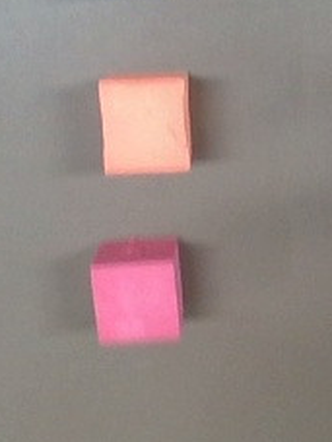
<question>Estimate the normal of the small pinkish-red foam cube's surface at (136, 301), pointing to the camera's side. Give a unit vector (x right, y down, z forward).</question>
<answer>(-0.07, 0.25, -0.97)</answer>
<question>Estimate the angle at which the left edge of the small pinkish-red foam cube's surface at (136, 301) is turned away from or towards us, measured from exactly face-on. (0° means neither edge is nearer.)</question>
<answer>6 degrees away from us</answer>
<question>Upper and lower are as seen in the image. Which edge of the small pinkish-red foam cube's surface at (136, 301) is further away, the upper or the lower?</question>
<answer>the lower edge</answer>
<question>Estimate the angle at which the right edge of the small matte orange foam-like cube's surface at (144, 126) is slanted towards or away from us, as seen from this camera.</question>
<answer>5 degrees towards us</answer>
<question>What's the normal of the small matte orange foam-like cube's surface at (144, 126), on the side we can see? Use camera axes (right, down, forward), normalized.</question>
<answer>(-0.07, 0.25, -0.97)</answer>
